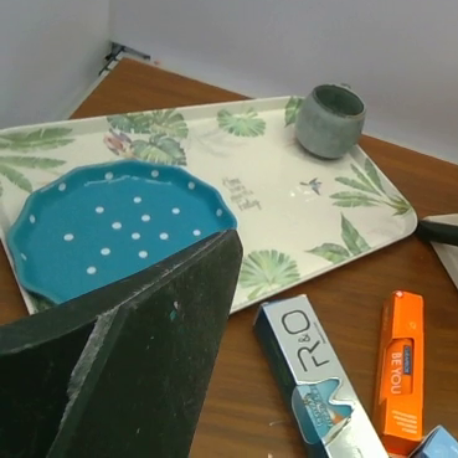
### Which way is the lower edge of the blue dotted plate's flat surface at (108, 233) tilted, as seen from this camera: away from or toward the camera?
Toward the camera.

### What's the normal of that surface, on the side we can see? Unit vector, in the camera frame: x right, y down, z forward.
x=0.16, y=-0.62, z=-0.77

